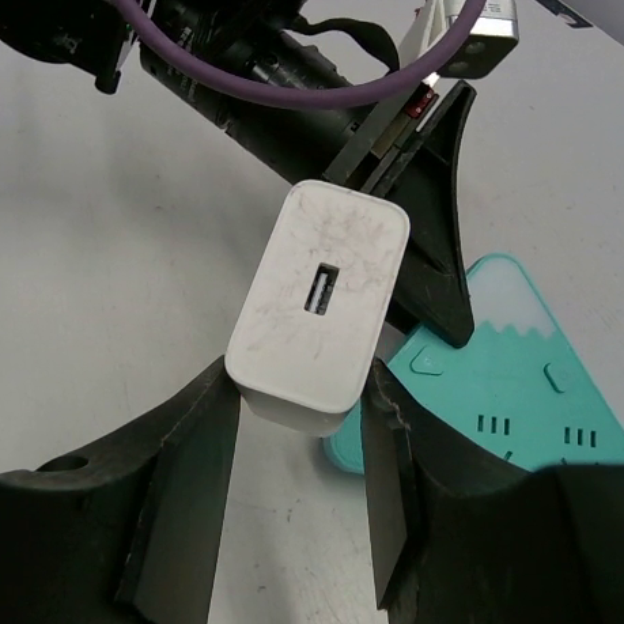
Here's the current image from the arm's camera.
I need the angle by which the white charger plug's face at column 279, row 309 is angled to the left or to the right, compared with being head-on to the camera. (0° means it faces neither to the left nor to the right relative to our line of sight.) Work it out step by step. Normal (right, down, forward): [0.01, -0.29, -0.96]
Result: to the left by 3 degrees
